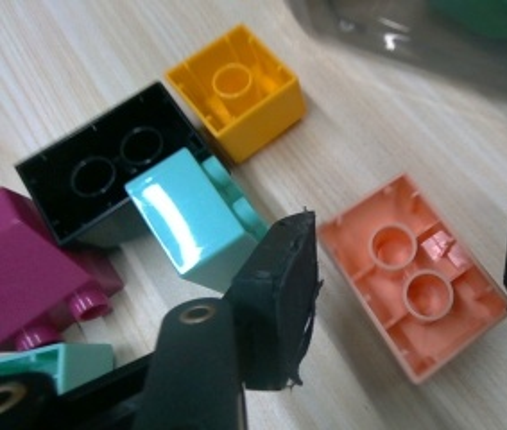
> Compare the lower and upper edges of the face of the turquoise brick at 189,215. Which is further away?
Upper
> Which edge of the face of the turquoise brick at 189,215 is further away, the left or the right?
Left
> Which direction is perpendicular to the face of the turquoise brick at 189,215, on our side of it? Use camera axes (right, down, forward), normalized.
x=-0.29, y=-0.33, z=-0.90
